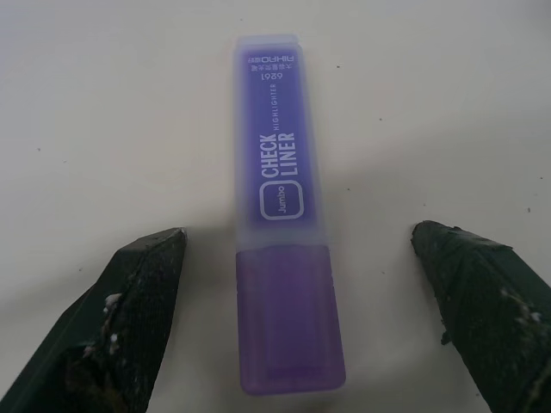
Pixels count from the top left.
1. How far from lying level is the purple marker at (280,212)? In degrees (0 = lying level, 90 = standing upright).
0 deg
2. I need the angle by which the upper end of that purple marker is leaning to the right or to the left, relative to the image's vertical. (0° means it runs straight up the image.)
Left by 5 deg
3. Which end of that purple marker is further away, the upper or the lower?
Upper
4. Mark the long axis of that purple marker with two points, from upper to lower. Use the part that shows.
(265,35) and (294,391)
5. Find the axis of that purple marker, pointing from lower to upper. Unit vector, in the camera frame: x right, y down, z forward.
x=-0.07, y=-0.92, z=0.39
